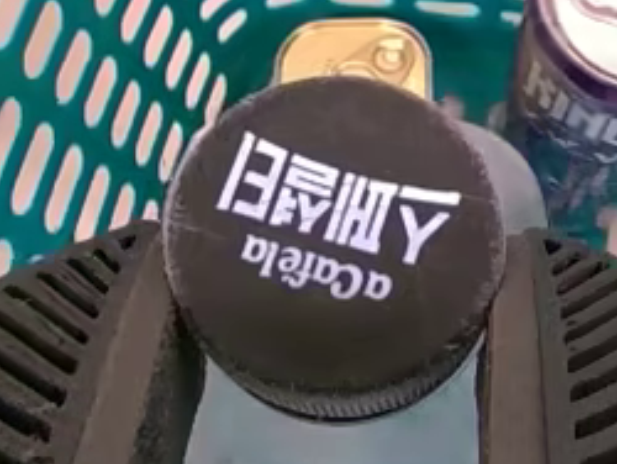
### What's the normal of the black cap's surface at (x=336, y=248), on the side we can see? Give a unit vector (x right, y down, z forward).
x=-0.07, y=-0.30, z=-0.95

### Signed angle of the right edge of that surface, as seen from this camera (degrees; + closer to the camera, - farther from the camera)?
3

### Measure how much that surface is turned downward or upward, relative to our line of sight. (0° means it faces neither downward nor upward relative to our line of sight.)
17 degrees up

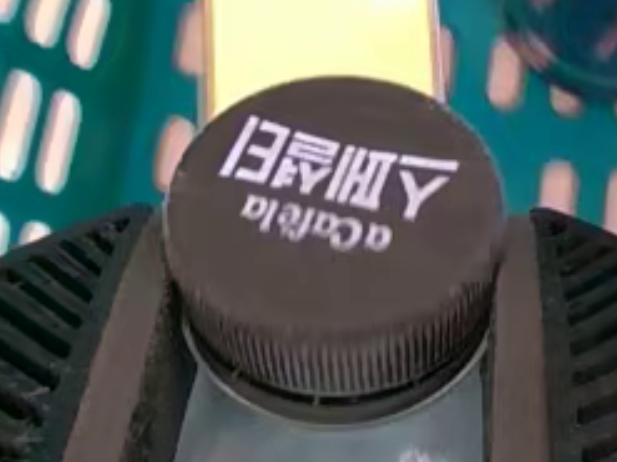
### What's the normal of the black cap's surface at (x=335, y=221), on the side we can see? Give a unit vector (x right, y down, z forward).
x=-0.07, y=-0.52, z=-0.85

